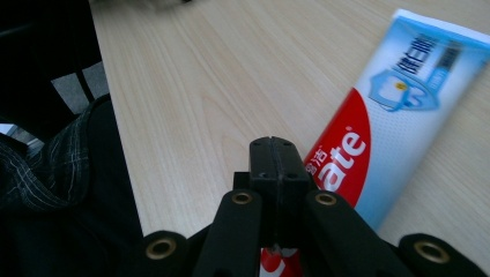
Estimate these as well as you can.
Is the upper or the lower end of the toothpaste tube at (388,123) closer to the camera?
Lower
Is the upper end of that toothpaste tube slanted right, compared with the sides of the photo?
Yes
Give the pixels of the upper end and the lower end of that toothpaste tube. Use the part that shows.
(455,22) and (334,204)
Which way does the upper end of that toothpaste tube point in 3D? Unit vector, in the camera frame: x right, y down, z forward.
[0.61, -0.78, 0.17]
